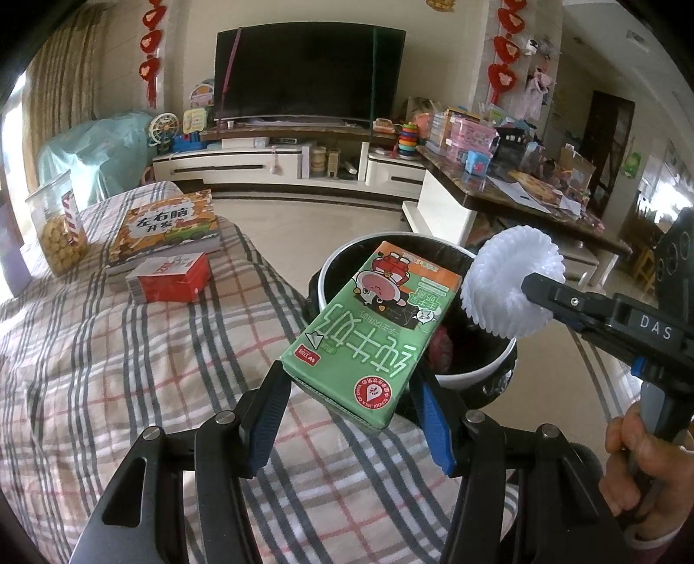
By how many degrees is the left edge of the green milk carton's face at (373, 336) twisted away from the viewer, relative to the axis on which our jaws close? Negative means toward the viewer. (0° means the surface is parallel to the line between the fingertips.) -1
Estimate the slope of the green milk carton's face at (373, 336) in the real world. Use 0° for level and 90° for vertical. 7 degrees
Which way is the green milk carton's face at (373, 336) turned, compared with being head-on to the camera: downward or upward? Up
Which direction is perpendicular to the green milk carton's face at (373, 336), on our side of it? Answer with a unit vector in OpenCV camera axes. x=0.01, y=-0.67, z=-0.74
